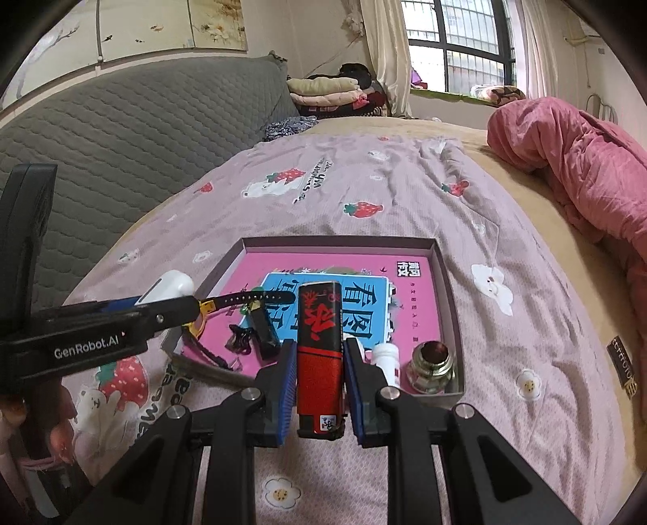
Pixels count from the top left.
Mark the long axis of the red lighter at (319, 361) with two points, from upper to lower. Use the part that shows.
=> (318, 281) and (320, 440)
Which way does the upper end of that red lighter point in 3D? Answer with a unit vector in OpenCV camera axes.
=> x=-0.01, y=-0.88, z=0.48
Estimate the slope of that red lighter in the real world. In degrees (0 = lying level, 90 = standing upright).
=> 21 degrees
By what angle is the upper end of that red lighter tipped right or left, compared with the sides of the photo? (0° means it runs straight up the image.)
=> 0 degrees
